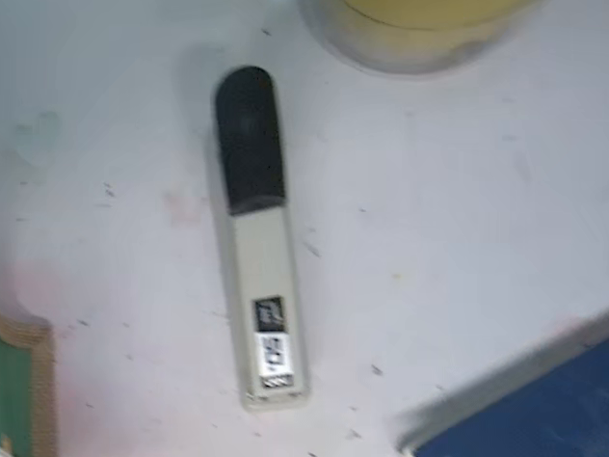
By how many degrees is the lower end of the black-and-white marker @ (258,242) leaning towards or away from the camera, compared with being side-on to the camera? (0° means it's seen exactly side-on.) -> towards the camera by 4 deg
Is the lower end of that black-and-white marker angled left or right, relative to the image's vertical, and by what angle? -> right by 6 deg
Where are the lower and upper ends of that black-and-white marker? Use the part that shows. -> (275,407) and (239,67)
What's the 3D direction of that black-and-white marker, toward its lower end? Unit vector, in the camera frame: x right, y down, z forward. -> [0.15, 0.99, -0.07]
